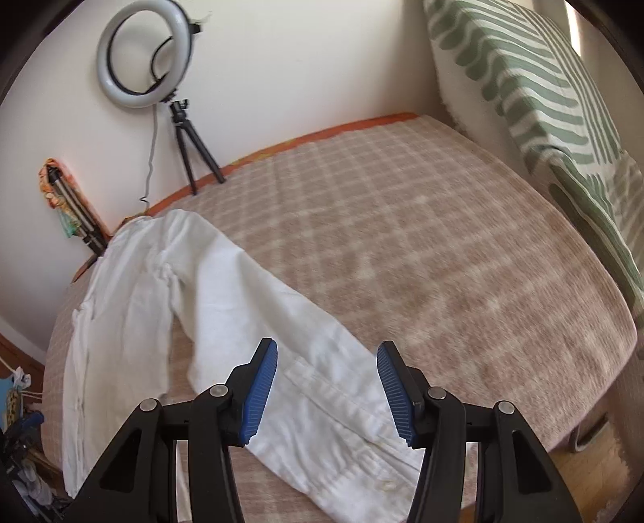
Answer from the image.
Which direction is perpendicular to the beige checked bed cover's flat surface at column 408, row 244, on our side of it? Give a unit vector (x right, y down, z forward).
[-0.24, -0.62, -0.74]

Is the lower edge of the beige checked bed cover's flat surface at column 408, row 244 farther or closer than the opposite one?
closer

